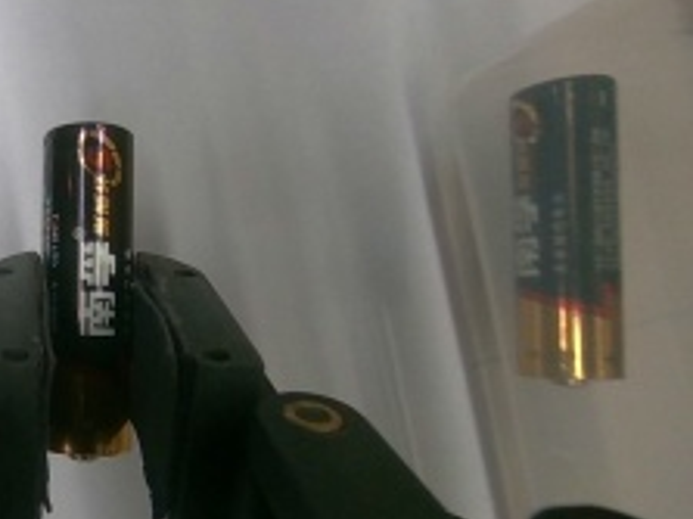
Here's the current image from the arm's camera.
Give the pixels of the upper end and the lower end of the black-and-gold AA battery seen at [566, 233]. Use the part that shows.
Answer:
[566, 78] and [567, 383]
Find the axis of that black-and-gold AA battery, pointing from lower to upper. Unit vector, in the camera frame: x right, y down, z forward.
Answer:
(-0.01, -1.00, 0.06)
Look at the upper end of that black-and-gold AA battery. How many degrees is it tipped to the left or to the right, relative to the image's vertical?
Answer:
0°.
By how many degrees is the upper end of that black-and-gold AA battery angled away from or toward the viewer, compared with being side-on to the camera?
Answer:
5° away.
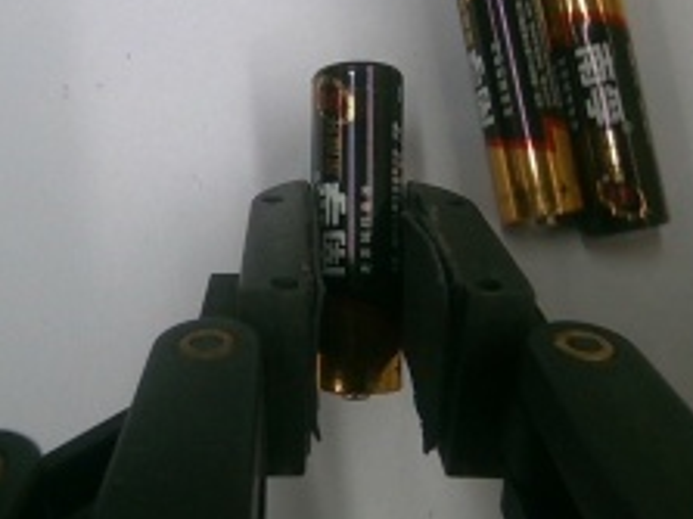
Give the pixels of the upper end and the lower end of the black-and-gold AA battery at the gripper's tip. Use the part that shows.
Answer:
[354, 63] and [368, 396]
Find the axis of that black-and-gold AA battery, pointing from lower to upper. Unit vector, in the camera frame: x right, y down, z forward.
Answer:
(-0.04, -0.98, -0.18)
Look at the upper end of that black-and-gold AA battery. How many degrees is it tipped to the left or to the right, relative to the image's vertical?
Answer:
2° left.
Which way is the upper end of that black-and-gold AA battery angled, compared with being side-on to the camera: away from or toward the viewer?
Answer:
Toward.
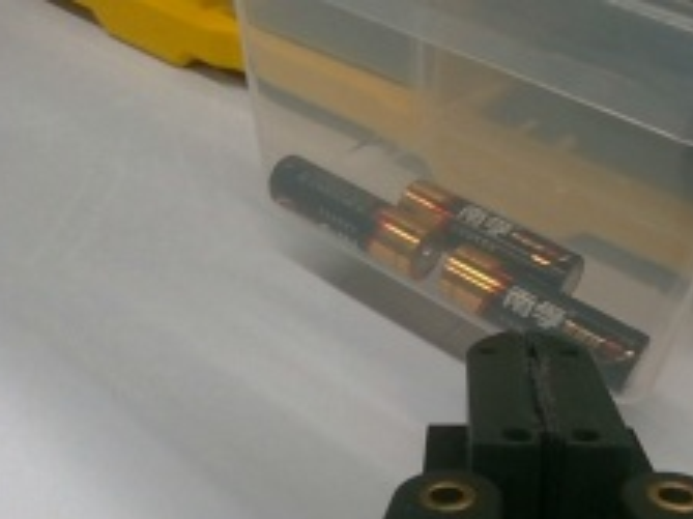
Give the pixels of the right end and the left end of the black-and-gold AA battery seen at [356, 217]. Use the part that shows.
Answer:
[434, 262] and [272, 170]
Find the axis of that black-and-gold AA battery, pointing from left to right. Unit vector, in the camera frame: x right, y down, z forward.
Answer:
(0.72, 0.43, -0.54)
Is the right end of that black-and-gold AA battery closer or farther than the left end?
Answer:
Closer.
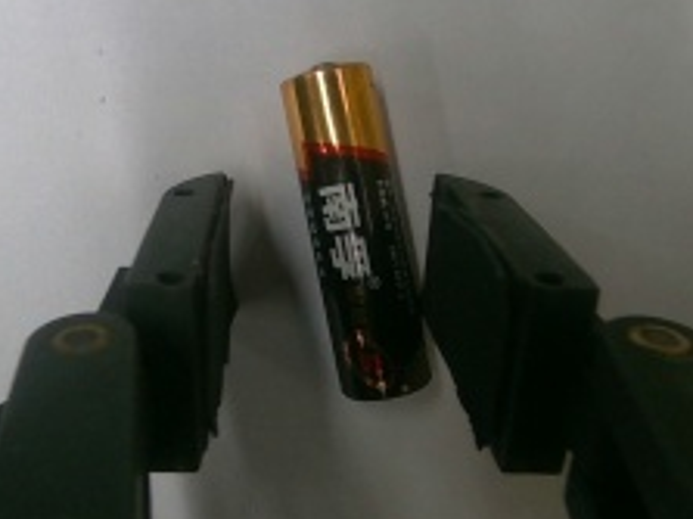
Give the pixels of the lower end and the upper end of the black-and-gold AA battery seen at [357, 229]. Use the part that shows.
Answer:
[393, 397] and [321, 66]
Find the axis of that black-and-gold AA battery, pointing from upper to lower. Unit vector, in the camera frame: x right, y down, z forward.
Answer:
(0.21, 0.97, 0.08)
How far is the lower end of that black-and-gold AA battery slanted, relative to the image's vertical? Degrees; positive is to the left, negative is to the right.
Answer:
-12
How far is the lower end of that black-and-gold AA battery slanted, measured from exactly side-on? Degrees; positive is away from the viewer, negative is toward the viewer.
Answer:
3
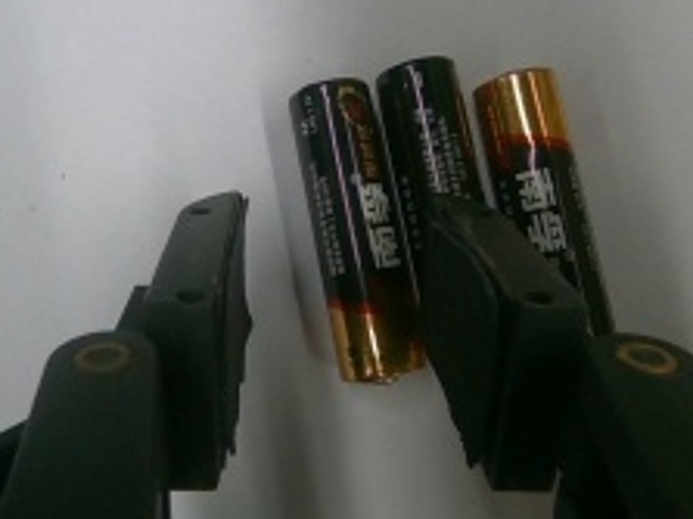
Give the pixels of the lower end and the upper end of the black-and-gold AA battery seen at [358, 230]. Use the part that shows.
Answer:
[387, 381] and [330, 80]
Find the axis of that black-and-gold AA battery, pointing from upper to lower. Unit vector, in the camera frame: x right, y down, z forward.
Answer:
(0.18, 0.98, -0.05)
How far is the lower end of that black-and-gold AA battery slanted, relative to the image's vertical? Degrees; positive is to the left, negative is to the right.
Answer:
-11
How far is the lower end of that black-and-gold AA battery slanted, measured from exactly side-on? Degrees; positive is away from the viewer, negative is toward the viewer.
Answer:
-5
